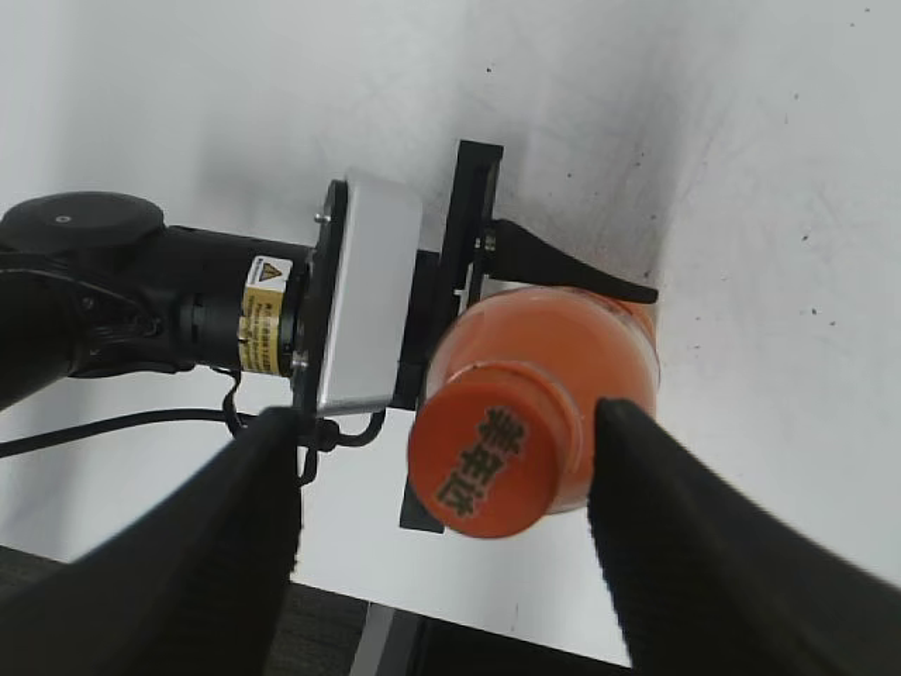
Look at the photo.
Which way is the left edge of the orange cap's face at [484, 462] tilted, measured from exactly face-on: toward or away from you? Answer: away
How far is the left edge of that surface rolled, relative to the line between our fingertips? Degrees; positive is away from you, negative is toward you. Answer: 19
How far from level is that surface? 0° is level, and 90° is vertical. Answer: 6 degrees
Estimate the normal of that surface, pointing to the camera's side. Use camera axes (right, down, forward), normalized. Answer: (-0.30, 0.02, -0.95)
